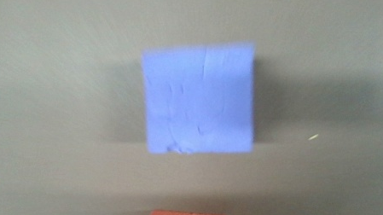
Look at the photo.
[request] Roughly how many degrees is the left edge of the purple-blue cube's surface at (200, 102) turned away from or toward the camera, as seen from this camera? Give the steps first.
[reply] Normal (right, down, forward): (-0.03, 0.08, -1.00)
Result: 0 degrees
